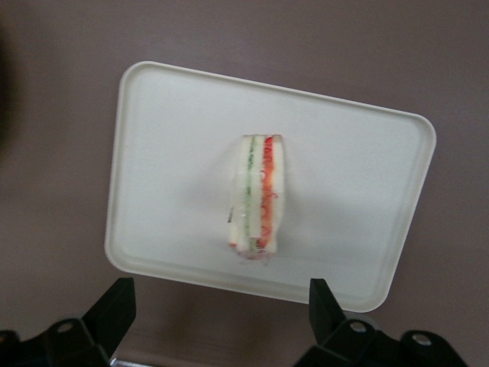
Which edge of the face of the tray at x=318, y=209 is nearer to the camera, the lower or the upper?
the upper edge

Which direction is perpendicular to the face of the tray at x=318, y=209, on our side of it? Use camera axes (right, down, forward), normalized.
x=-0.02, y=0.19, z=-0.98

